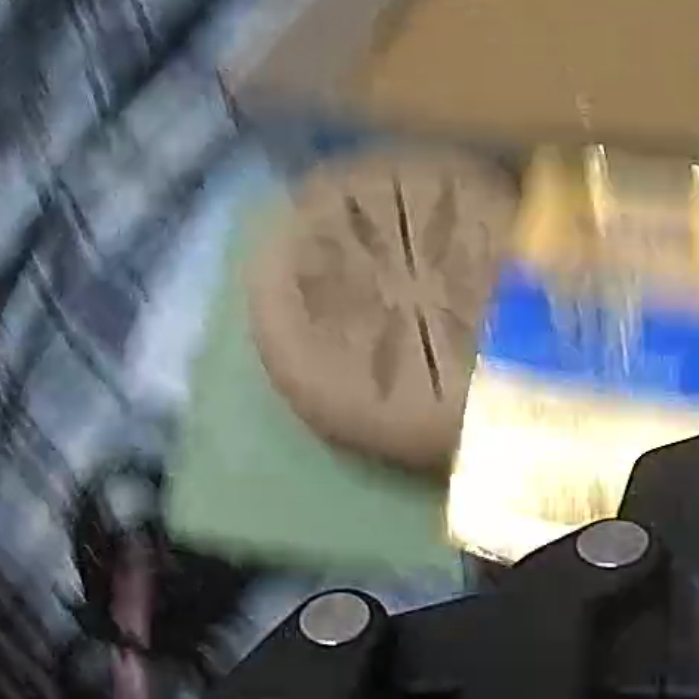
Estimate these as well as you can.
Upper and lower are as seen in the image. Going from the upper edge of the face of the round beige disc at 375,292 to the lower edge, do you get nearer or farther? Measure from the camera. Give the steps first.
Normal (right, down, forward): x=-0.07, y=-0.41, z=-0.91
Result: Nearer.
